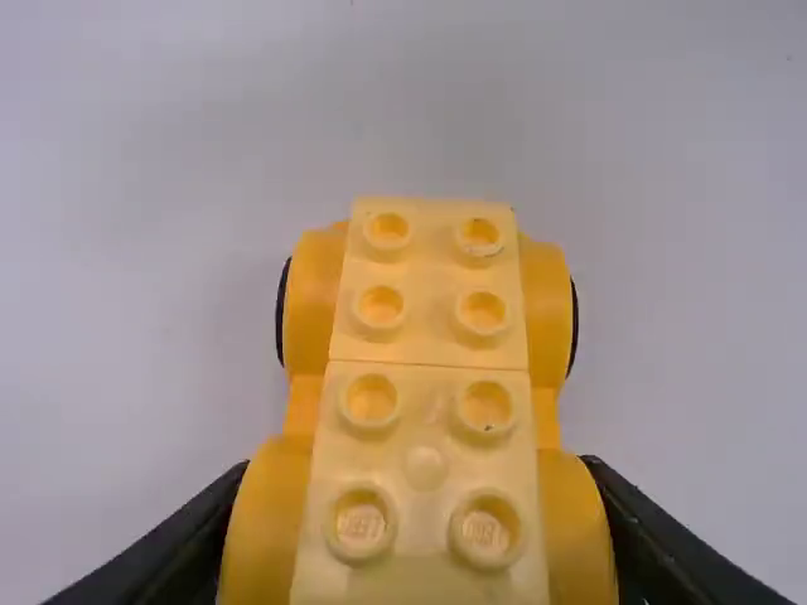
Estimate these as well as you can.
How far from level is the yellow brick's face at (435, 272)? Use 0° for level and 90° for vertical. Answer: 7 degrees
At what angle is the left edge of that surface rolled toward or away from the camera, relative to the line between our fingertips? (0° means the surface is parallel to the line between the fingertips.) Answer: toward by 3 degrees
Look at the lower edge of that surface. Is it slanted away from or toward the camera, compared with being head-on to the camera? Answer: toward
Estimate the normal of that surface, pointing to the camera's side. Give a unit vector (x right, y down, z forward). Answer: x=0.03, y=-0.48, z=-0.88
